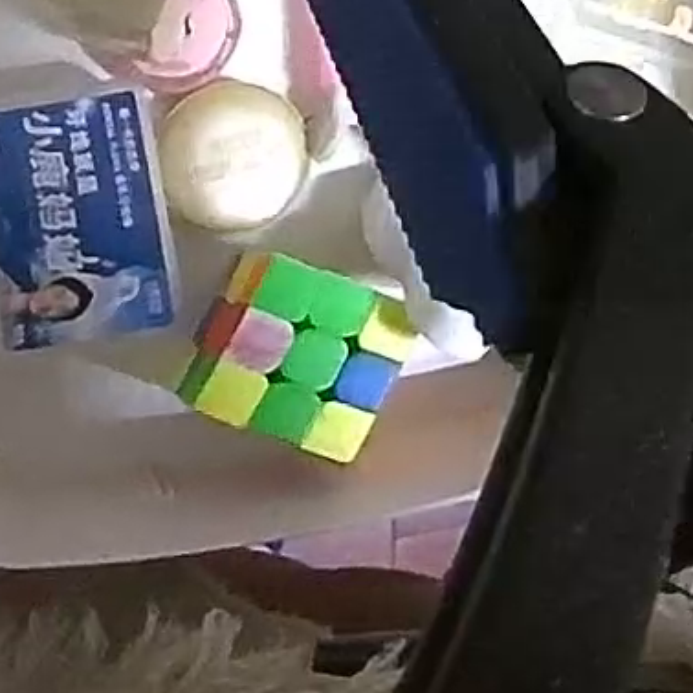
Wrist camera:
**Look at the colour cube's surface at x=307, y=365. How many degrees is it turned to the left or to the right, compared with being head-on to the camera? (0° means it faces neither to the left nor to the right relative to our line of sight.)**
Right by 15°.

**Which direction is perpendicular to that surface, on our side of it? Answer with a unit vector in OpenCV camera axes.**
[0.29, 0.10, -0.95]

